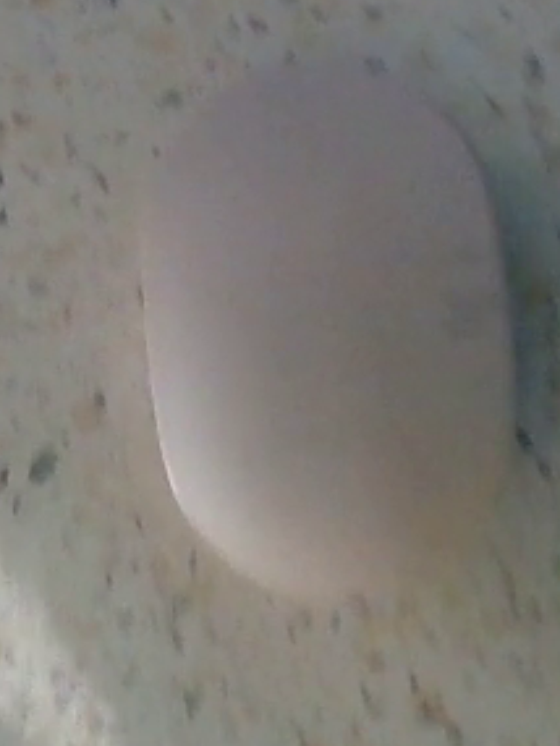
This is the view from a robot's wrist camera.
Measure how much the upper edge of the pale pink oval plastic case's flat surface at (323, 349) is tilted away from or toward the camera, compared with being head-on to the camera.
Toward by 6°
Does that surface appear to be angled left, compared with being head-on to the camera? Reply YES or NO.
YES
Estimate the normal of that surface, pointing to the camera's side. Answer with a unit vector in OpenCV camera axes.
x=-0.22, y=0.12, z=-0.97
